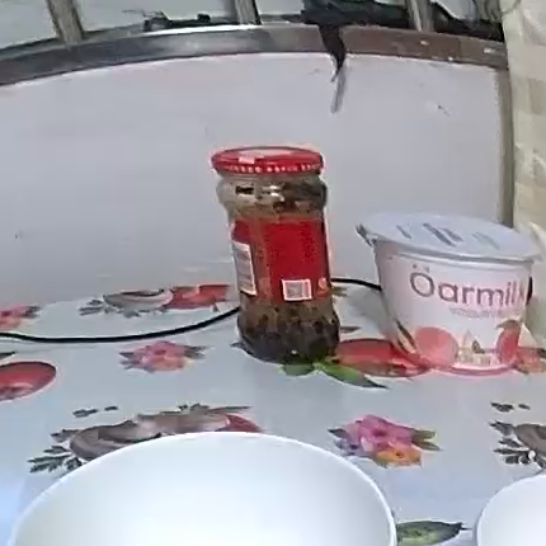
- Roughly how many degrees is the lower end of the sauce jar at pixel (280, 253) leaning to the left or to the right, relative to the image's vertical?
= 7 degrees right
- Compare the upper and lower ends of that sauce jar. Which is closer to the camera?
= Upper
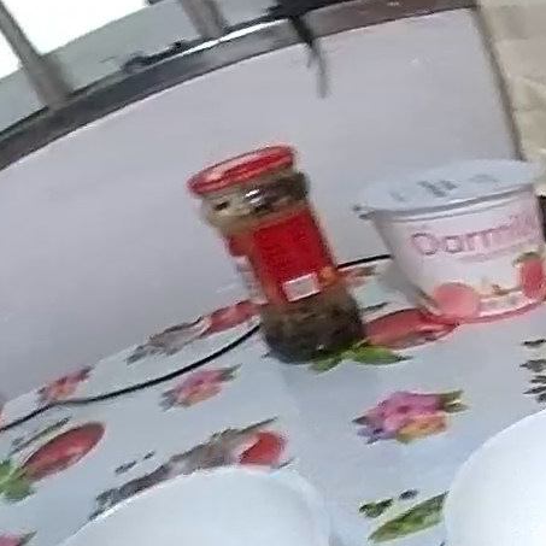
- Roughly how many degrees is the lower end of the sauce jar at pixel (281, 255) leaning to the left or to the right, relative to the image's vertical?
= 23 degrees right
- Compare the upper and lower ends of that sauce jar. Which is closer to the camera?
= Upper
